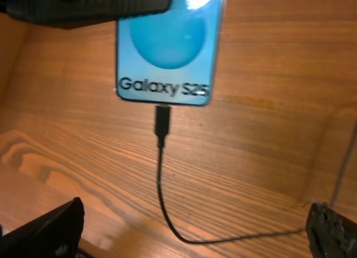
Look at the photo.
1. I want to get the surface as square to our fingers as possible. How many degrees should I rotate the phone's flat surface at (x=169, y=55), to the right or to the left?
Turn it left by 7°.
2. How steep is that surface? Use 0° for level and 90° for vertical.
42°.
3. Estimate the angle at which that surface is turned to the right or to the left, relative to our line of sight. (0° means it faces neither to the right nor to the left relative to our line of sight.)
0°.
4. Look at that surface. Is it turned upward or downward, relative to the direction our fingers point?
Up.
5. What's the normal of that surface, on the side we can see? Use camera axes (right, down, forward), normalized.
[0.04, 0.28, -0.96]
